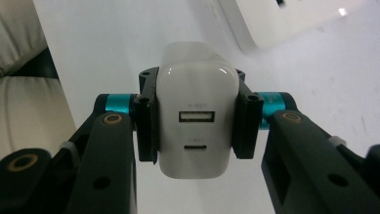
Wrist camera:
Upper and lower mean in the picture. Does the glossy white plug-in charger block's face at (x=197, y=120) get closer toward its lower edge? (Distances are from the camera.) No
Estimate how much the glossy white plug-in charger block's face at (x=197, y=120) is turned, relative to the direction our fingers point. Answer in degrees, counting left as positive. 0
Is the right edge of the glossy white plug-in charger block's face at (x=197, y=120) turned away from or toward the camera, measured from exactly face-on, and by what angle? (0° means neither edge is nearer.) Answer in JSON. {"direction": "away", "degrees": 7}
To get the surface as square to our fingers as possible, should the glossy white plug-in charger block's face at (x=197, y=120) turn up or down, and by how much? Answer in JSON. {"turn": "up", "degrees": 2}
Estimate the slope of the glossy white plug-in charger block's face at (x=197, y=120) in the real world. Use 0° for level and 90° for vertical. 17 degrees
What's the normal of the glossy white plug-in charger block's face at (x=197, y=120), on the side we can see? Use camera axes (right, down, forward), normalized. x=0.08, y=0.38, z=-0.92
